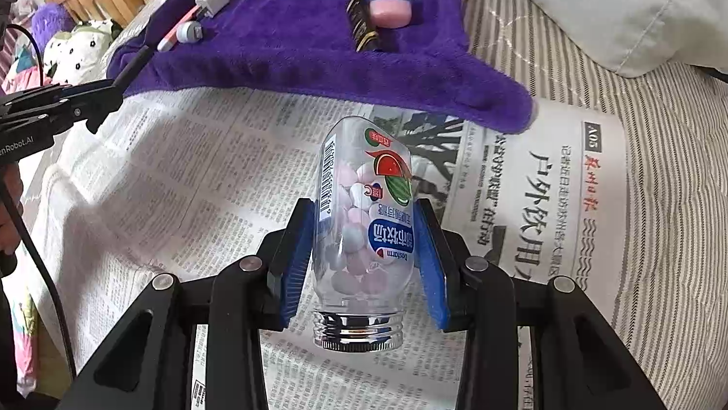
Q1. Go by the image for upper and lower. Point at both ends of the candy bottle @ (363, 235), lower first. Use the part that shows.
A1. (360, 352) and (366, 116)

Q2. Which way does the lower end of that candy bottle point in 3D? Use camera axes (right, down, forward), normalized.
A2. x=-0.03, y=0.99, z=-0.15

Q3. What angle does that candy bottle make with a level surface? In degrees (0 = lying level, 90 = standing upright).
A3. 10 deg.

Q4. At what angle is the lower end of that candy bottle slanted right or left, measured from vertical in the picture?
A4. Left by 2 deg.

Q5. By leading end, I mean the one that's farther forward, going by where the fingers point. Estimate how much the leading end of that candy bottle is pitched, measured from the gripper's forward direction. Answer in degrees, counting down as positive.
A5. -53

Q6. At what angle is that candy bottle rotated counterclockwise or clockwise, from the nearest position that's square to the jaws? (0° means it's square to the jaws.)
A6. Clockwise by 2 deg.

